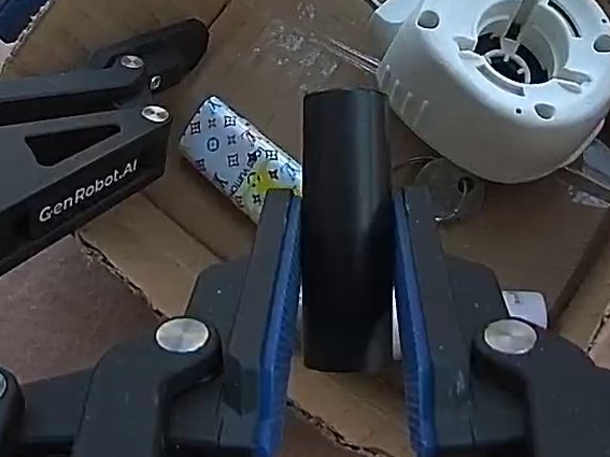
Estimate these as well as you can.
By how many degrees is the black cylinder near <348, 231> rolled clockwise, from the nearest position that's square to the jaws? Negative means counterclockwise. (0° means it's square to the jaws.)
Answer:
0
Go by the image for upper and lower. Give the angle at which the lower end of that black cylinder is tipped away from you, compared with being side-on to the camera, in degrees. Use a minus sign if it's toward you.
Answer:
-1
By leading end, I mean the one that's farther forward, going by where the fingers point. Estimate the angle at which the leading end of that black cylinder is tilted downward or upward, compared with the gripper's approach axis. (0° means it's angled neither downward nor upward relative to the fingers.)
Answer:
Upward by 57°.
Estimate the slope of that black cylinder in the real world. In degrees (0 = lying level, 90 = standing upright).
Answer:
11°.
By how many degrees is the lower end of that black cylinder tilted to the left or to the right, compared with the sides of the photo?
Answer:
0°.
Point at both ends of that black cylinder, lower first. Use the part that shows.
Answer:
<347, 373> and <349, 88>
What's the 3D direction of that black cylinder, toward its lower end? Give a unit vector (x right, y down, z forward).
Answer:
(-0.02, 1.00, -0.02)
